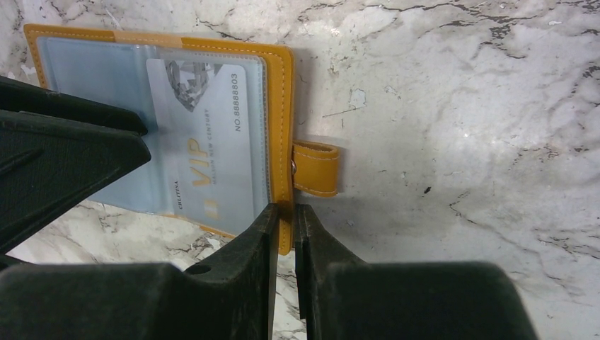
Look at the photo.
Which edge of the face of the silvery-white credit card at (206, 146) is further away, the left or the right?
the left edge
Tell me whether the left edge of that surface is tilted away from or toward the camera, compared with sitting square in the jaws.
away from the camera
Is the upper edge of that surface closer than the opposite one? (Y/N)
Y
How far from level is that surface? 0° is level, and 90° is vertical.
2 degrees
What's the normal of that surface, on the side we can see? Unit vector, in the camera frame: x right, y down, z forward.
x=-0.35, y=0.39, z=-0.85
